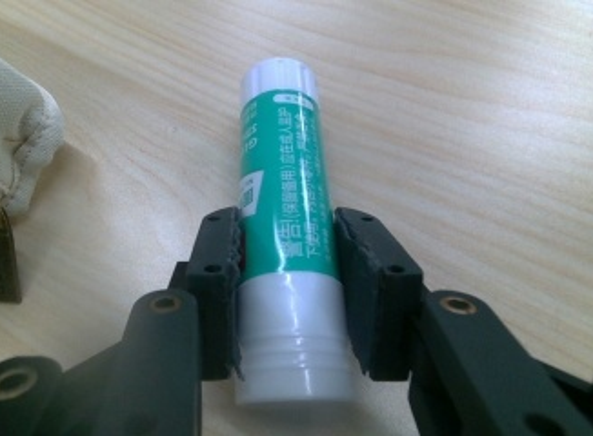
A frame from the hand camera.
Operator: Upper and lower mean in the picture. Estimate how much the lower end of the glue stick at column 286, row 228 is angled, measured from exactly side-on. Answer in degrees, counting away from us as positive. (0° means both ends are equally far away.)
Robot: -30
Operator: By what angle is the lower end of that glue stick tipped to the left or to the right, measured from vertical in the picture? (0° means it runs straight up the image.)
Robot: Right by 4 degrees
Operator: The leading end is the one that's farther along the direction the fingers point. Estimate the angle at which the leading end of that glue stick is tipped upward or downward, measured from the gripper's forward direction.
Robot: Up by 45 degrees
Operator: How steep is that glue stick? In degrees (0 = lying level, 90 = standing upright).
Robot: 3 degrees
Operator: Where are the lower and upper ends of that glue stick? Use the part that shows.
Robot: column 297, row 403 and column 275, row 58
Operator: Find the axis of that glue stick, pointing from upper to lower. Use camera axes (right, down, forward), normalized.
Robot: x=0.07, y=0.89, z=-0.44
